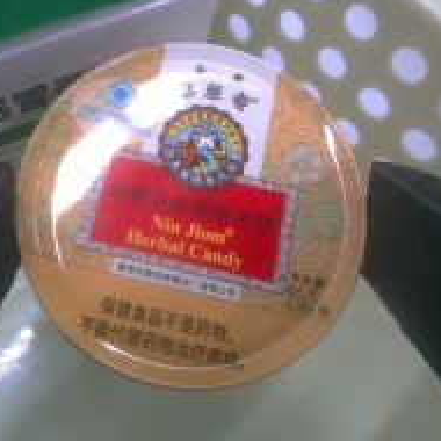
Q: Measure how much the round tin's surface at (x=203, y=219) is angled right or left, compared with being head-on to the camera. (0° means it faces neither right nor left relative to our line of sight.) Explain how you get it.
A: Normal (right, down, forward): [0.15, -0.14, -0.98]
Result: Right by 7 degrees
